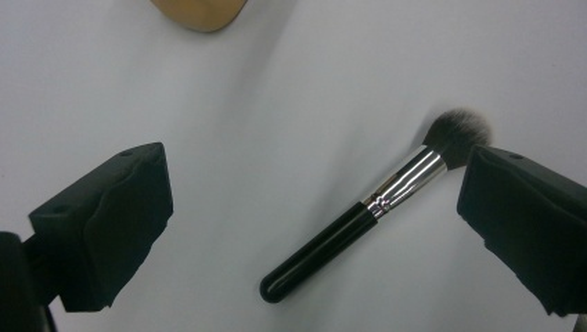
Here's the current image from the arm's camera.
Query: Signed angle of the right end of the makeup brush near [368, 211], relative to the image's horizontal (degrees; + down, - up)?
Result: -38
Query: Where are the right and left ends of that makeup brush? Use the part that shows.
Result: [483, 119] and [261, 295]
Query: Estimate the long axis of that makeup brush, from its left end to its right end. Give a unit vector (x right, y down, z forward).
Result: (0.78, -0.63, -0.04)
